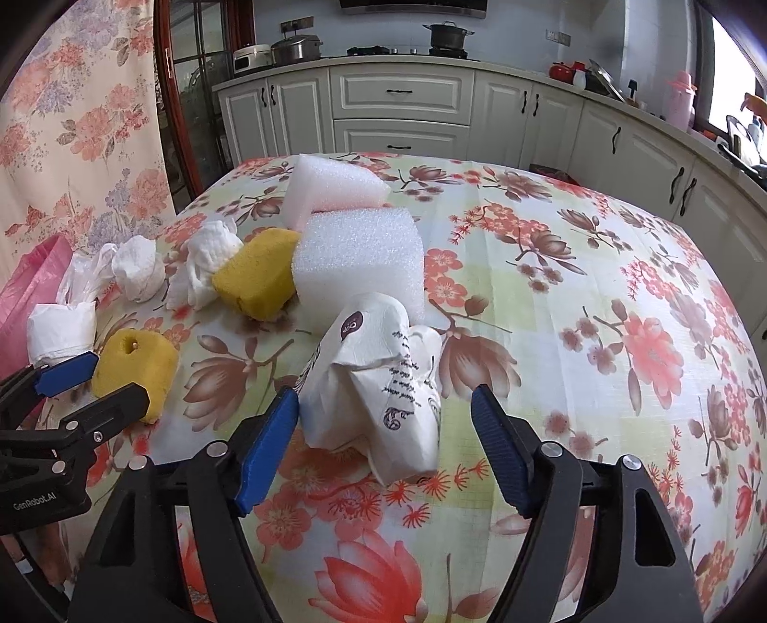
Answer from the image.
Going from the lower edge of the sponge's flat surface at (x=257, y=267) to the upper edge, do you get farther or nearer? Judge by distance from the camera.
Farther.

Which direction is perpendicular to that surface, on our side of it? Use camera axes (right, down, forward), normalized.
(-0.02, -0.61, -0.79)

